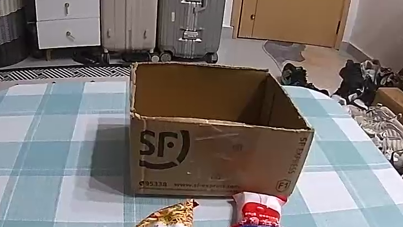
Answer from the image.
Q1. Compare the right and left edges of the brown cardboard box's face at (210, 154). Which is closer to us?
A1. the left edge

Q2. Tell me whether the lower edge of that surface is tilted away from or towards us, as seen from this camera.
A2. away from us

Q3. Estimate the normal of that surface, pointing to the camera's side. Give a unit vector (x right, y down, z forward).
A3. x=0.10, y=0.50, z=-0.86

